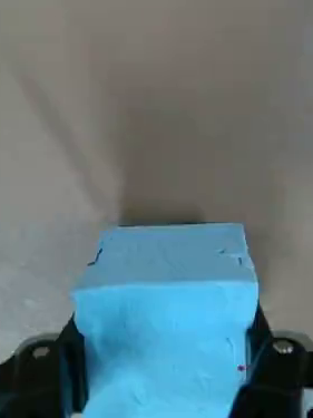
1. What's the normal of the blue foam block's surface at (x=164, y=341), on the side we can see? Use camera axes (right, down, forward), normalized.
[-0.10, 0.23, -0.97]
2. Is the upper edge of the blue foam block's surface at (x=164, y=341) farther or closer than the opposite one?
closer
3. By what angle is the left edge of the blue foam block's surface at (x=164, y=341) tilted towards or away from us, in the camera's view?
away by 5 deg
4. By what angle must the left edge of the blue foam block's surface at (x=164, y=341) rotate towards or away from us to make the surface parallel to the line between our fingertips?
0 deg
